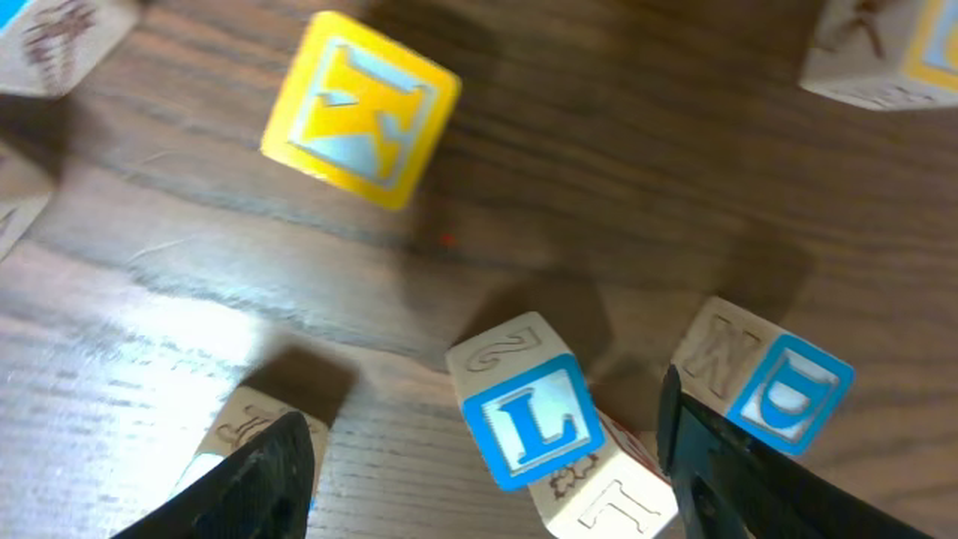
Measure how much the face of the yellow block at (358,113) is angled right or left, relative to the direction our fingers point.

10 degrees right

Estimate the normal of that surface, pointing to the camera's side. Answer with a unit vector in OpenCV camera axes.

(0.18, 0.27, -0.94)

